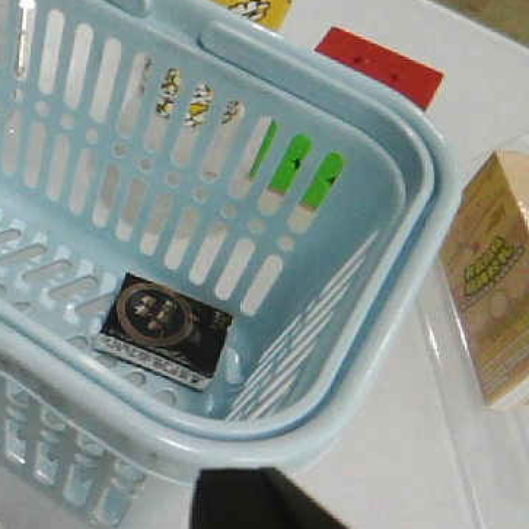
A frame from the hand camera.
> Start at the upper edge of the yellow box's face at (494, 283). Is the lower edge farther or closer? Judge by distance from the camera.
closer
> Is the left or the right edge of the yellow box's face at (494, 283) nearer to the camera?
right
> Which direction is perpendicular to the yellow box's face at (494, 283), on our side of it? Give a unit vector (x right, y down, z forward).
x=-0.93, y=-0.14, z=-0.34
